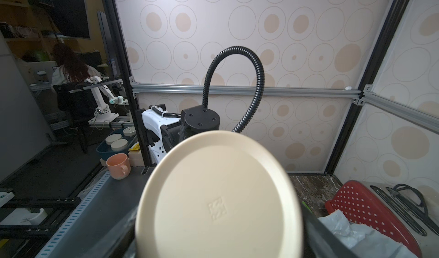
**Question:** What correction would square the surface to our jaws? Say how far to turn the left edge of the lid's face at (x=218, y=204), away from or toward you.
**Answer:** turn it 4° toward me

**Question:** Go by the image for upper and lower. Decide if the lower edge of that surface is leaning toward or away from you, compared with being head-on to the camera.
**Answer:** toward

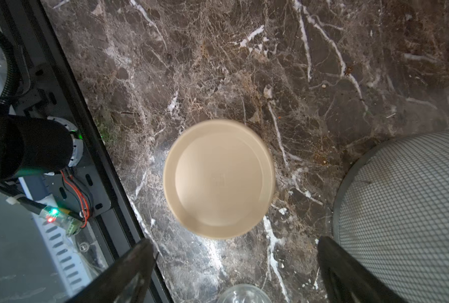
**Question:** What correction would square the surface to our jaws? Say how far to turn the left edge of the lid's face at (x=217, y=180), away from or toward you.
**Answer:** turn it 2° toward me

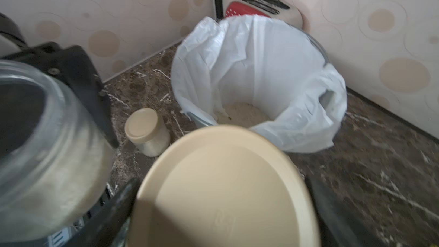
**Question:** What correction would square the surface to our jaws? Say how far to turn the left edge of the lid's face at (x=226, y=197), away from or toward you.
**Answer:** turn it 5° toward me

